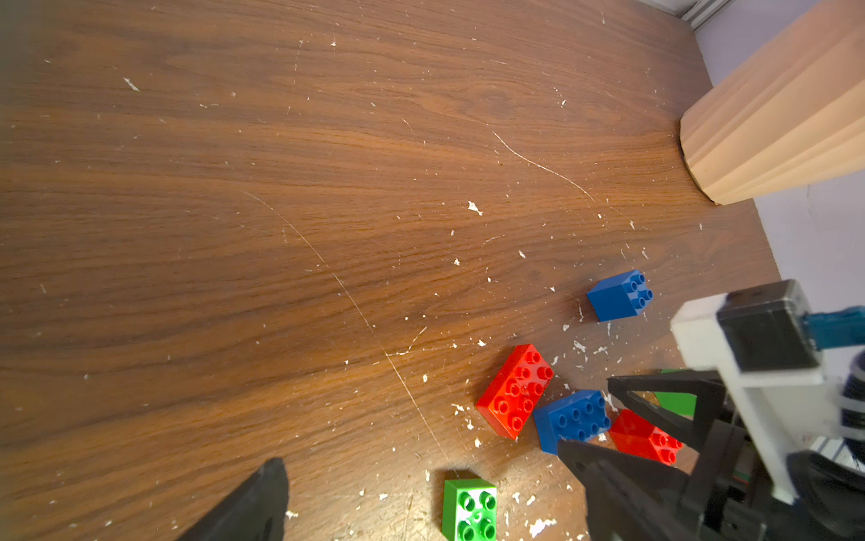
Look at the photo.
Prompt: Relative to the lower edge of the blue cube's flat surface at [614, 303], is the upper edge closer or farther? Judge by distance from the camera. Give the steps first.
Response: Normal (right, down, forward): (-0.74, 0.41, -0.53)
Result: Closer

